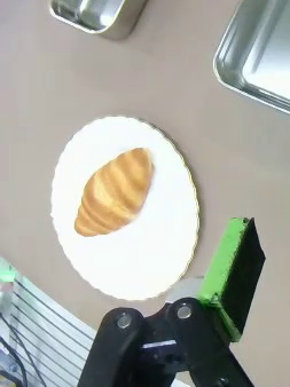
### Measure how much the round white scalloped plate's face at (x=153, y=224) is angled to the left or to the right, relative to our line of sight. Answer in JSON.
{"direction": "left", "degrees": 29}

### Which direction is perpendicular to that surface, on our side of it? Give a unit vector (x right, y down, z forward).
x=-0.50, y=0.05, z=-0.87

